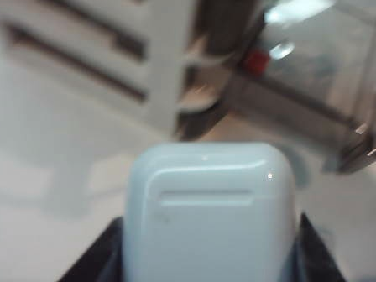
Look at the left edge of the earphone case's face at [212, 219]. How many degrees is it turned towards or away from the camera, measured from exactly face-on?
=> away by 3 degrees
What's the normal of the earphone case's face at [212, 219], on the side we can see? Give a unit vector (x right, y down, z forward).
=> (-0.12, -0.05, -0.99)
